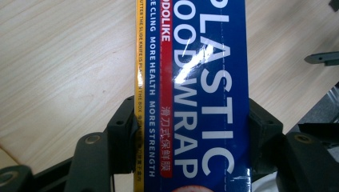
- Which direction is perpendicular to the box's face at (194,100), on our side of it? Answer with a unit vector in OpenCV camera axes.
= (0.01, -0.13, -0.99)
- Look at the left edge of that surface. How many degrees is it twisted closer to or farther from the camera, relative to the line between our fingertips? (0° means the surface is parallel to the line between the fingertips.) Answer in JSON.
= {"direction": "closer", "degrees": 1}
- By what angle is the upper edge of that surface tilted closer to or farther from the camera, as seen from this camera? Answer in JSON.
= {"direction": "farther", "degrees": 6}
